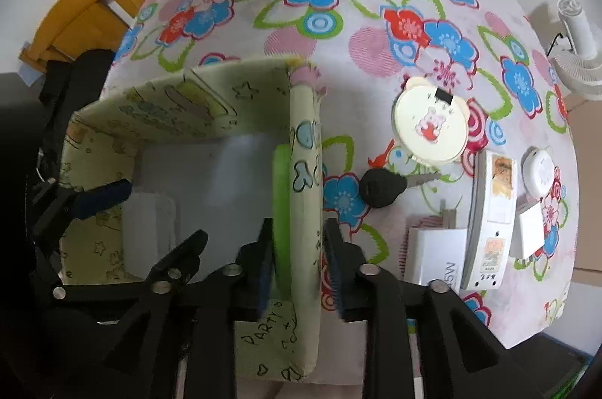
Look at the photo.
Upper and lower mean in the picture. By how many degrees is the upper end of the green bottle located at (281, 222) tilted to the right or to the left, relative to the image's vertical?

0 deg

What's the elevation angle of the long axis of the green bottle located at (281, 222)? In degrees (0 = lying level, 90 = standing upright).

5 deg

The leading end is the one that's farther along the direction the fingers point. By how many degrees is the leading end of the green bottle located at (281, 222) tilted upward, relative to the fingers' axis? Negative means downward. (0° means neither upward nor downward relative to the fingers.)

70

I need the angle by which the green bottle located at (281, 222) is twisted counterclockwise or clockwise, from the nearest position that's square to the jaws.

0 deg

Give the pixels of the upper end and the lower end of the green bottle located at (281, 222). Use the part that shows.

(282, 144) and (282, 299)

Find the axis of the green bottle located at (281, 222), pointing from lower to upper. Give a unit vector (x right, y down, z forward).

x=0.00, y=-1.00, z=-0.05

